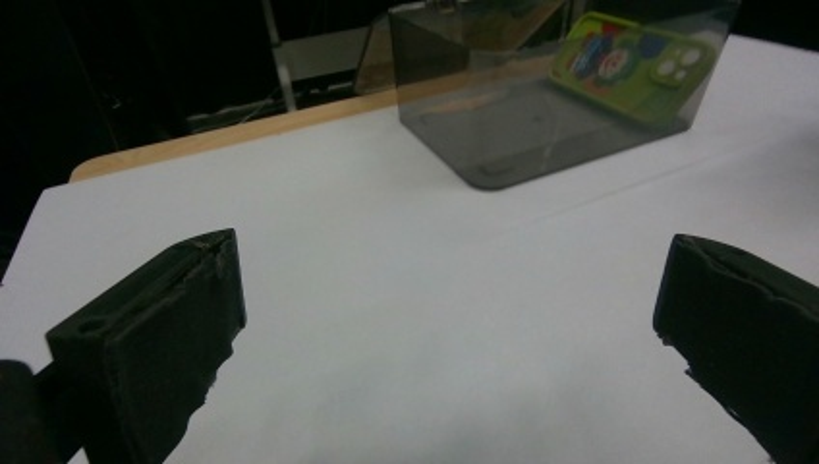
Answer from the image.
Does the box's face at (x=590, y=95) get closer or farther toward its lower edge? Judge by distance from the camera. farther
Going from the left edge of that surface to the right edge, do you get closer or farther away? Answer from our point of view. farther away
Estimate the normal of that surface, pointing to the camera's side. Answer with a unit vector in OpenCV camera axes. [0.41, 0.55, -0.73]
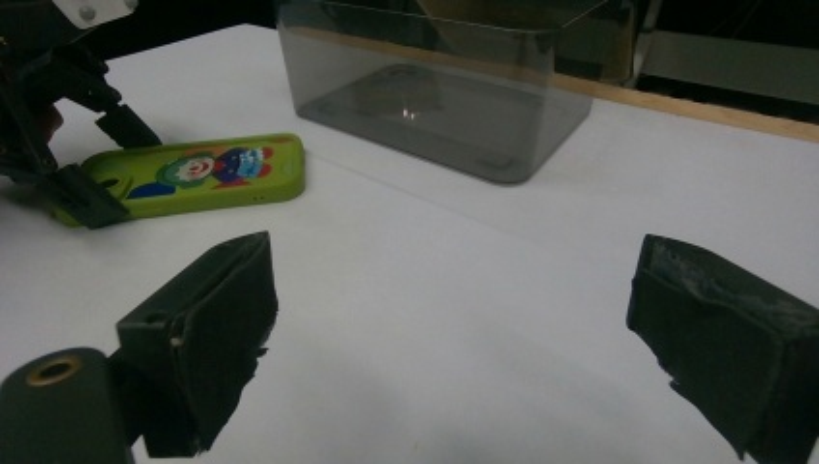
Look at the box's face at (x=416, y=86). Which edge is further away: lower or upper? lower
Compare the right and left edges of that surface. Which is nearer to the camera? right
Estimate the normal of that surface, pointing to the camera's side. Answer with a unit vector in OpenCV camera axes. [-0.57, 0.52, -0.64]
